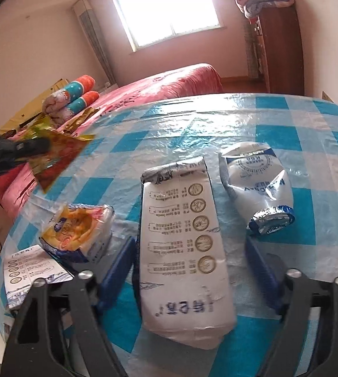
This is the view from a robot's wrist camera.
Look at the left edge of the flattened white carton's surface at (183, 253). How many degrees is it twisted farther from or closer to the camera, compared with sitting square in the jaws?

farther by 7 degrees

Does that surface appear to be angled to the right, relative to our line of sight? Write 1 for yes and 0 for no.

0

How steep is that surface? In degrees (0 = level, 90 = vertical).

7 degrees

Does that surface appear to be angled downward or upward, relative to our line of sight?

up

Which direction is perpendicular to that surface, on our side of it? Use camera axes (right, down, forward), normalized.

x=-0.22, y=-0.63, z=-0.75

